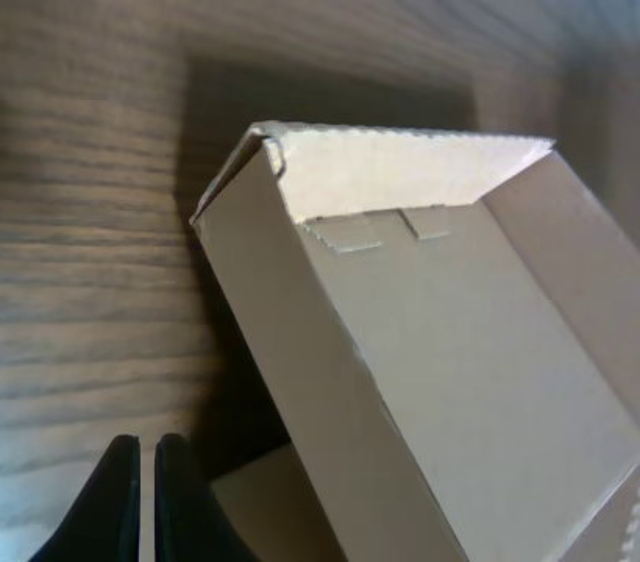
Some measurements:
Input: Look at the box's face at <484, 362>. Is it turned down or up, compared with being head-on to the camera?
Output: up
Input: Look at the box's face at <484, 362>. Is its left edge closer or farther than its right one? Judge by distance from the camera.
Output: closer
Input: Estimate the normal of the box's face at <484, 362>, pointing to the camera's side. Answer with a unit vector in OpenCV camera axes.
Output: [0.65, -0.44, -0.62]
